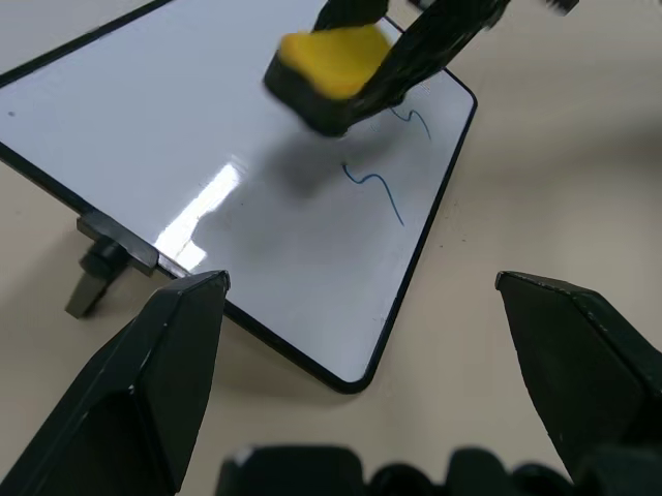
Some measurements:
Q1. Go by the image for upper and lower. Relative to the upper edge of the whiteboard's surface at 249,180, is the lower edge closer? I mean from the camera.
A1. yes

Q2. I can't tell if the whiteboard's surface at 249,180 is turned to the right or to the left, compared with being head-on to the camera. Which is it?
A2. right

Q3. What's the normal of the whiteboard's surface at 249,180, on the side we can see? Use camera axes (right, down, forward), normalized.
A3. (0.49, -0.39, -0.78)

